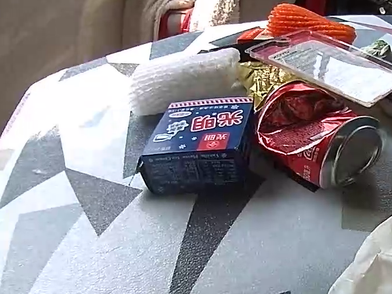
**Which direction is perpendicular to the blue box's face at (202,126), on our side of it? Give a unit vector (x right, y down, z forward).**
[-0.19, -0.82, -0.54]

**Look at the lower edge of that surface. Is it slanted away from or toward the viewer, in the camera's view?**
Toward.

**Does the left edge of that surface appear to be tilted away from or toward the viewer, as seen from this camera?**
Away.

